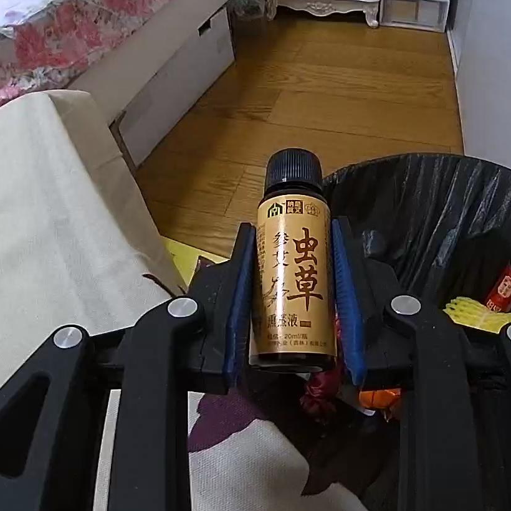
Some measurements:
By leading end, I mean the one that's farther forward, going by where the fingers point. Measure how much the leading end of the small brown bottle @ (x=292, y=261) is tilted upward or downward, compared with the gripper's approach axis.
upward by 33°
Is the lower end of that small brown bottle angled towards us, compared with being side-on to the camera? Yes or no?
yes
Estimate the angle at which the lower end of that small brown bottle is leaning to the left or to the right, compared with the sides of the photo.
0°
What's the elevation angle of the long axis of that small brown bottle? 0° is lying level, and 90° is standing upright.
8°
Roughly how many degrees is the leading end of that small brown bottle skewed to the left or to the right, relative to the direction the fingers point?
0°
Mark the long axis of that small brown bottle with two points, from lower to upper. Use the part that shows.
(x=293, y=372) and (x=291, y=148)
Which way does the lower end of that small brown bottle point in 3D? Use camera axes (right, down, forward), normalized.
[-0.04, 0.91, -0.40]
